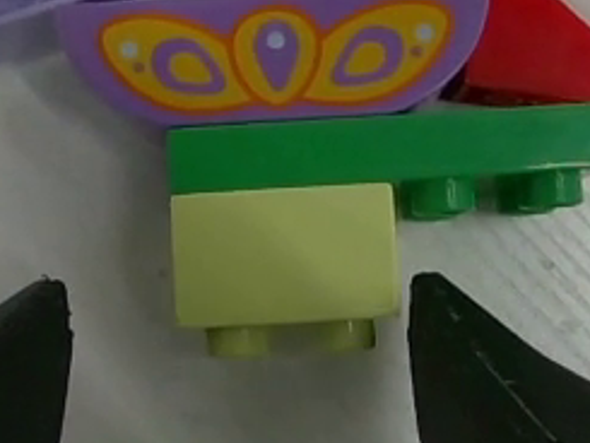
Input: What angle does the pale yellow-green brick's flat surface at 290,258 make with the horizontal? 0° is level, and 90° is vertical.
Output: 2 degrees.
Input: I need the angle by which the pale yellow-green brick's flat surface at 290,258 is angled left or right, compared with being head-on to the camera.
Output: 0 degrees.
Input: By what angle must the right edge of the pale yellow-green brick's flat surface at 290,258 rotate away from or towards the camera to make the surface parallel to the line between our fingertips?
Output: Turn it 1 degree away from the camera.
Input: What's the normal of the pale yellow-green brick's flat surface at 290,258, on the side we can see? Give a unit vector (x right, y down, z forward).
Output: x=0.00, y=-0.03, z=-1.00
